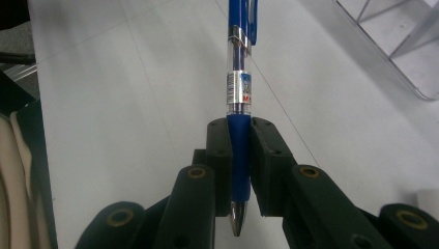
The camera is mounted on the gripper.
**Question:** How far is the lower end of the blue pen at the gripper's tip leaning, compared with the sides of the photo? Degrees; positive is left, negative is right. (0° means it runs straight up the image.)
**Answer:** 0

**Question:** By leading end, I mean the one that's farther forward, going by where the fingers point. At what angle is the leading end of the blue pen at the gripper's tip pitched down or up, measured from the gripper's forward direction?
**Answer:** 72 deg up

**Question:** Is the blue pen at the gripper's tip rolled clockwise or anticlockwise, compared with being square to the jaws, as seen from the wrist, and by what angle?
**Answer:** 1 deg anticlockwise

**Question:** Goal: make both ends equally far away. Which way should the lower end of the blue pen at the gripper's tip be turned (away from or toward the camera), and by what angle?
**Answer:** Turn it 1 deg away from the camera

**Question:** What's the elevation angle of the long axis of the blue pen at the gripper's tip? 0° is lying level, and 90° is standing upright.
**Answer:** 19 deg

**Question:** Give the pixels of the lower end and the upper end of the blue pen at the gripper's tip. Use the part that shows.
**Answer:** (240,236) and (239,0)

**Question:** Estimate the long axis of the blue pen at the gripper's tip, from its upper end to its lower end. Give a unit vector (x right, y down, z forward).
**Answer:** (0.00, 1.00, 0.00)

